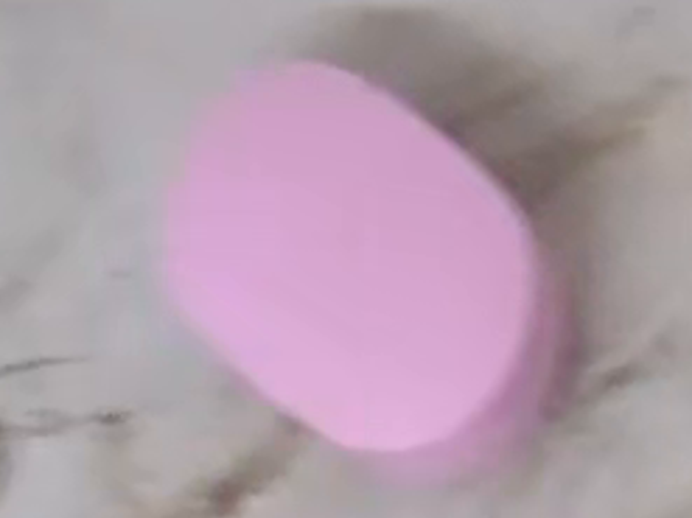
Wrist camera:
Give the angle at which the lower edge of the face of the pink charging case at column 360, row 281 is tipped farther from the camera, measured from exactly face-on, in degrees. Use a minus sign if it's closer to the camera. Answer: -21
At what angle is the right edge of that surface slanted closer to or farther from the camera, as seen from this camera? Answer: Closer by 24 deg.
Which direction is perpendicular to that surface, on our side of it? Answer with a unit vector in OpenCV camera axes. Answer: [-0.39, -0.34, -0.85]
